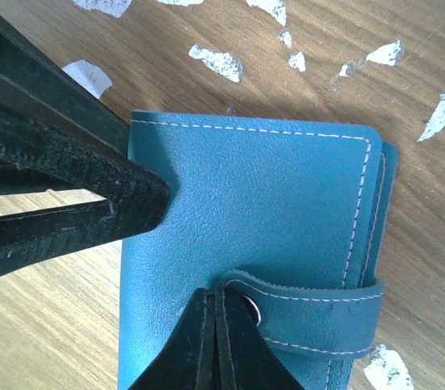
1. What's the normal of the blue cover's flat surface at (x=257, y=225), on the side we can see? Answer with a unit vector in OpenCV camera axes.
[-0.18, 0.16, -0.97]
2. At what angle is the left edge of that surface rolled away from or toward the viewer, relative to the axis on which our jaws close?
11° away from the viewer
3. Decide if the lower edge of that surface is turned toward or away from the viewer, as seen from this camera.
Away from the viewer
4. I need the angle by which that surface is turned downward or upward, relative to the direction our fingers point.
16° upward
